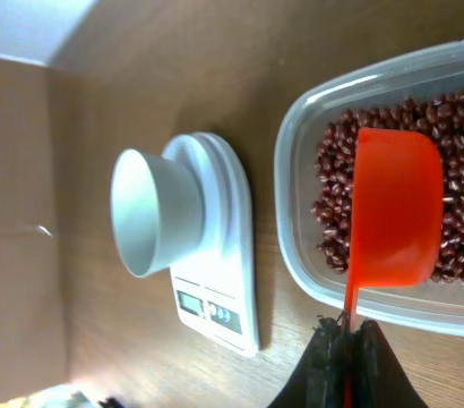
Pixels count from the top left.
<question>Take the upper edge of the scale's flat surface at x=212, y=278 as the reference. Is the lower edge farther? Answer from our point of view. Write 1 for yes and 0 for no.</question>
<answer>1</answer>
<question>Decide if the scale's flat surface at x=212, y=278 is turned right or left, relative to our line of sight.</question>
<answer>Left</answer>
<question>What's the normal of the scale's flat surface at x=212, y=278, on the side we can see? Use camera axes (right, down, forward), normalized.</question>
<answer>x=-0.84, y=0.18, z=-0.50</answer>
